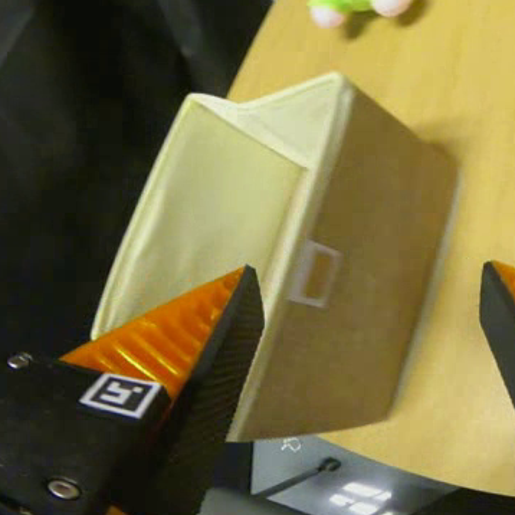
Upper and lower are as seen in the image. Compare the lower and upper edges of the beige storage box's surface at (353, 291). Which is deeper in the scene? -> lower
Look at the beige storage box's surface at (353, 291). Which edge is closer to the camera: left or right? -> left
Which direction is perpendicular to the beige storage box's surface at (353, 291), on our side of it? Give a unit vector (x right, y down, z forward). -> [0.65, 0.20, -0.73]
